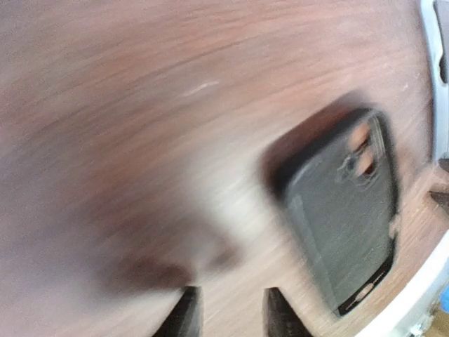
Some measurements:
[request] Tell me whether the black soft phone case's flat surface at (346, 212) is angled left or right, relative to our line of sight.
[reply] Right
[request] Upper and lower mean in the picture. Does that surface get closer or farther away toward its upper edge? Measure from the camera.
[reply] Closer
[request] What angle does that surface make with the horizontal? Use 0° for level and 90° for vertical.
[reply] 0°
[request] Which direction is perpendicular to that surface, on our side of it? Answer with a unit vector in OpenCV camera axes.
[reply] [0.33, 0.27, -0.90]
